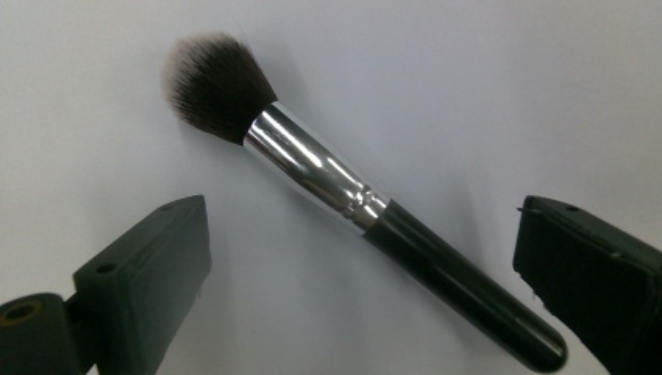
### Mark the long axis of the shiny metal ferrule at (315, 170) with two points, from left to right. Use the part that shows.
(255, 119) and (374, 220)

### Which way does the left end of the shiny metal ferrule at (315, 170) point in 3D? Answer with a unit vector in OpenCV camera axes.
(-0.76, -0.65, -0.05)

